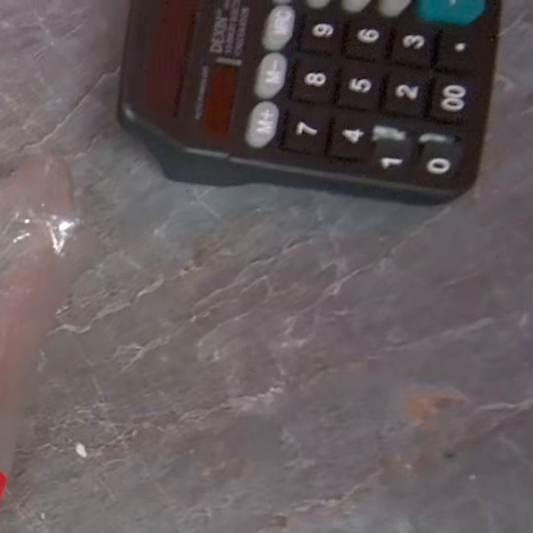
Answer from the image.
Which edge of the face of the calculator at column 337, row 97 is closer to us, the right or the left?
Left
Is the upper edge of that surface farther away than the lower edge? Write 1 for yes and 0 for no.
1
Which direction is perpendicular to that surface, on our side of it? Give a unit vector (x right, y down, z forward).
(0.50, -0.36, -0.79)
